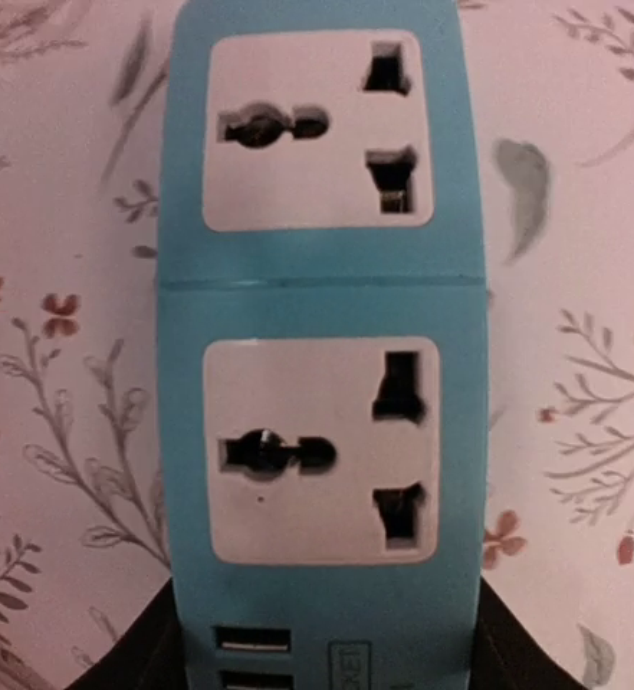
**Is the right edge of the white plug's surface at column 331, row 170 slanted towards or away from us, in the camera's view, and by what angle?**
Towards us by 1°.

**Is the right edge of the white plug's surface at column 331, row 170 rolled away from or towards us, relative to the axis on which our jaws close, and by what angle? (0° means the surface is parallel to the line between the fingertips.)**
Towards us by 1°.

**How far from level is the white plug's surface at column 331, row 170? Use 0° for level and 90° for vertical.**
5°.

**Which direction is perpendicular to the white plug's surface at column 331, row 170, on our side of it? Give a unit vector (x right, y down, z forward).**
x=-0.04, y=-0.03, z=-1.00

